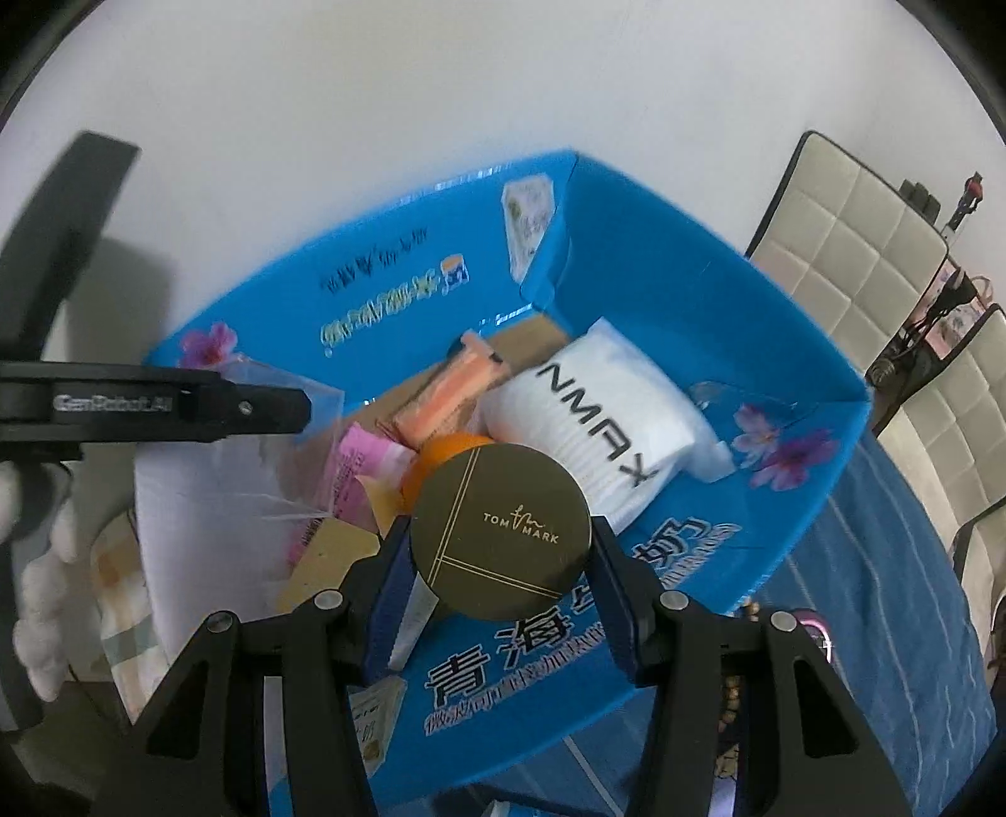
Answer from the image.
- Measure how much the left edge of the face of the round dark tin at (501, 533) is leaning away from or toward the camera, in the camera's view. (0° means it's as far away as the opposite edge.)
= away by 2°
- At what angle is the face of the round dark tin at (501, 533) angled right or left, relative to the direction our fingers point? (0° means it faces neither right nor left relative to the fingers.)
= left by 3°
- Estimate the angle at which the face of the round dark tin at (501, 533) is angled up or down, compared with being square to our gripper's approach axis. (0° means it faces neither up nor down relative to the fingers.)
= up by 29°
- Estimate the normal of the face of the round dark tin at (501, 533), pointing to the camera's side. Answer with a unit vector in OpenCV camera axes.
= (-0.04, -0.29, -0.96)
